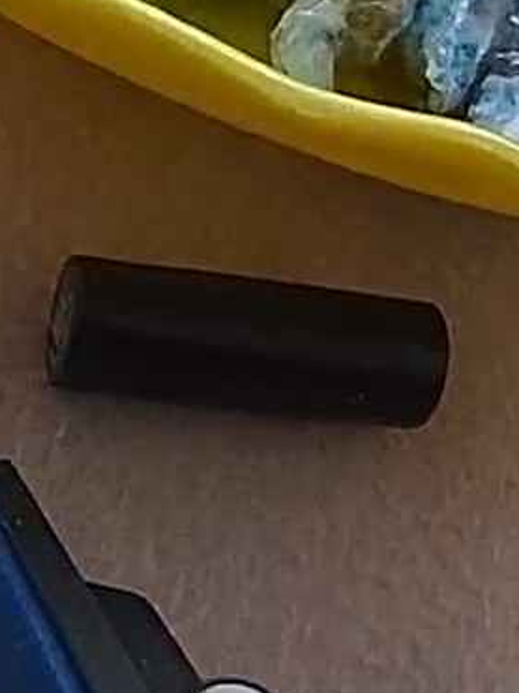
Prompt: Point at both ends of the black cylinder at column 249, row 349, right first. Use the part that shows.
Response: column 448, row 372 and column 47, row 324

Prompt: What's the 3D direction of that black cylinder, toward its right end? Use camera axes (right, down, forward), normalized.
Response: x=0.94, y=0.12, z=0.32

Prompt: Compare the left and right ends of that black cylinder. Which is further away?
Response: The right end

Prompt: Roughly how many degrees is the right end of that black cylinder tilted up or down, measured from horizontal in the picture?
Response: Down by 7°

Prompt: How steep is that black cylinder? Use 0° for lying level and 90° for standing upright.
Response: 3°

